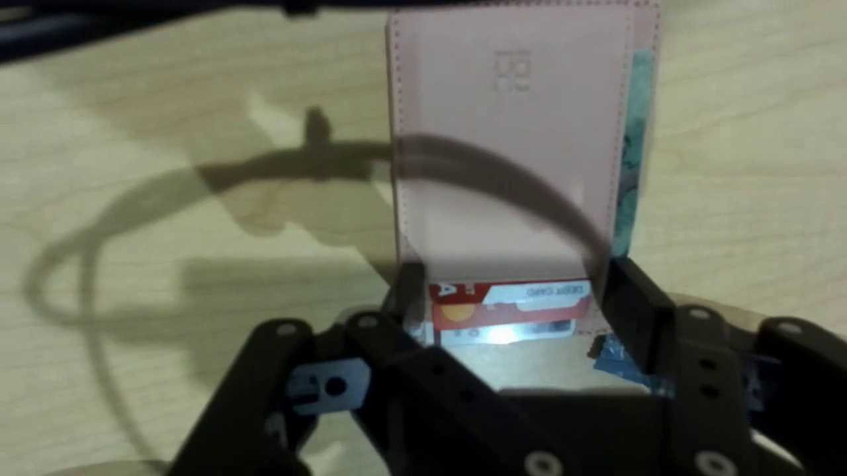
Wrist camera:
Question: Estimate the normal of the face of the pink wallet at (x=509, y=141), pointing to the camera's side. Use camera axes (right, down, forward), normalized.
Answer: (0.05, 0.34, -0.94)

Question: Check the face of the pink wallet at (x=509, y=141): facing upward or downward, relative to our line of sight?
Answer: Down.

